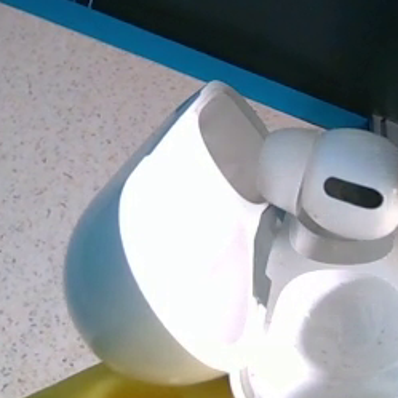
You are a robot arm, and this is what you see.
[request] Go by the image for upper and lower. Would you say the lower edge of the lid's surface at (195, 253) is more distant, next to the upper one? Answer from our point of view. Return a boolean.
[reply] False
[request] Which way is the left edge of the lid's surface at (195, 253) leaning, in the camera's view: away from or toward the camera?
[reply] Toward the camera.
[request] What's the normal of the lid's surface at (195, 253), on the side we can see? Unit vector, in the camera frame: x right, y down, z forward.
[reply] (0.60, -0.41, -0.68)
